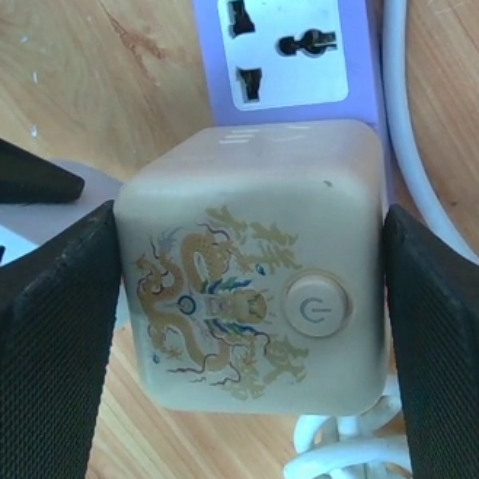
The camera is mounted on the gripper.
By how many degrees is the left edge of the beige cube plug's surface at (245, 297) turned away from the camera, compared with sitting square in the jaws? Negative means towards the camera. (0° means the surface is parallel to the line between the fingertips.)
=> 10
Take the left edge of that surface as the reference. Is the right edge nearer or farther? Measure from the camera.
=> Nearer.
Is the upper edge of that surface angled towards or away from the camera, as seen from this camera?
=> Towards.
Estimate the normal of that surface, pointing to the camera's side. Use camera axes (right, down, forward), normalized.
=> [-0.24, 0.39, -0.89]
